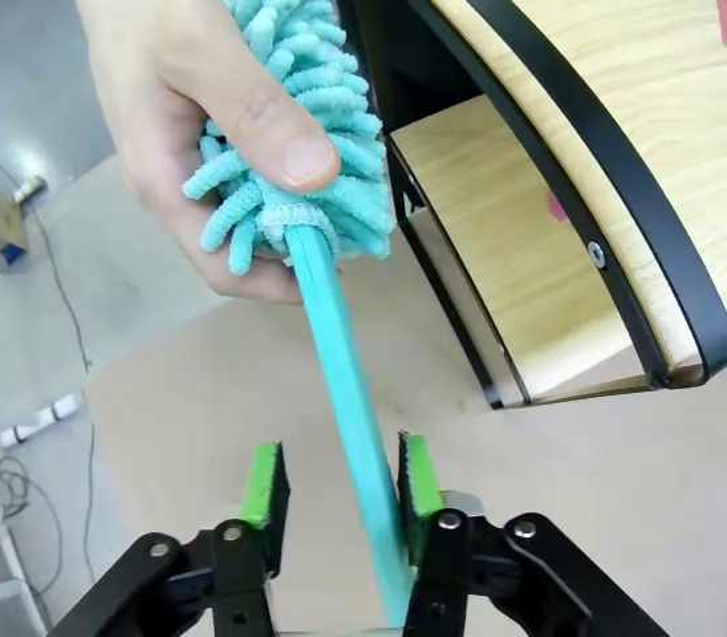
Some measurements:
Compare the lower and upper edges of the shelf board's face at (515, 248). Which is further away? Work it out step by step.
Normal (right, down, forward): (-0.12, -0.19, -0.97)
Result: upper
